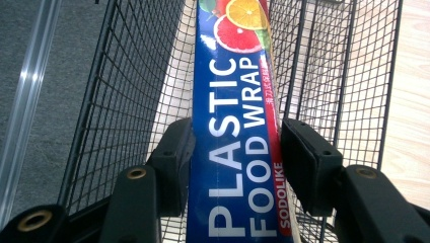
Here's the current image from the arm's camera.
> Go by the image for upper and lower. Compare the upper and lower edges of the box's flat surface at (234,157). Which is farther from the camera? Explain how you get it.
Normal (right, down, forward): [-0.03, -0.41, -0.91]
Result: the upper edge
